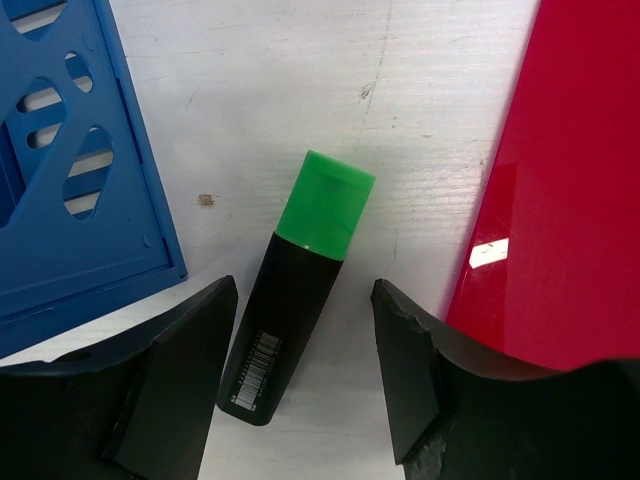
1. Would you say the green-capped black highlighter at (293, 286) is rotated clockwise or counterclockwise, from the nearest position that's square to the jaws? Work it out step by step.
Ends: upper (347, 164); lower (235, 418)
Axis, lower to upper (right, down, forward): x=0.40, y=-0.90, z=-0.16
Fingers: x=0.01, y=-0.77, z=0.64
Result: Clockwise.
